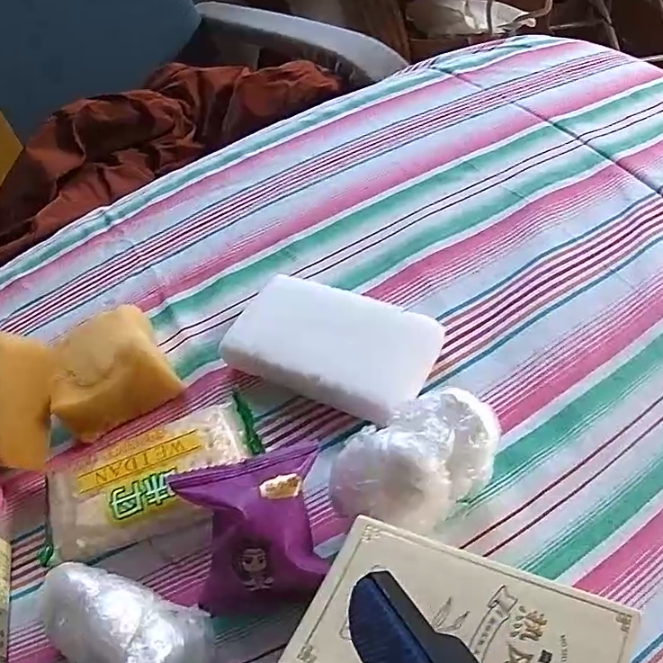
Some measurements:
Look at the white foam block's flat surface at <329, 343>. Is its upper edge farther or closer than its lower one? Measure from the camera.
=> Farther
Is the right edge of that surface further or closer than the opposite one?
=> Closer
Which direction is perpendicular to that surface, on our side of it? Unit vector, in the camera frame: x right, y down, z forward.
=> x=-0.16, y=-0.67, z=-0.73
